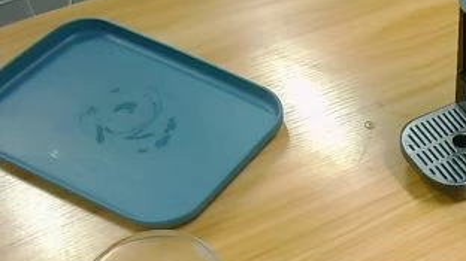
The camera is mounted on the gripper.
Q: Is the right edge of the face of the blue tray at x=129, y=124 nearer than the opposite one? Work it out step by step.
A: Normal (right, down, forward): x=-0.23, y=-0.71, z=-0.66
Result: Yes
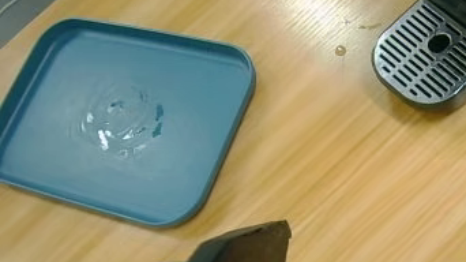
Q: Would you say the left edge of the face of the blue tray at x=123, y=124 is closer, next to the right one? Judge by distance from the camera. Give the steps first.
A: Normal (right, down, forward): x=-0.49, y=-0.46, z=-0.74
Result: No
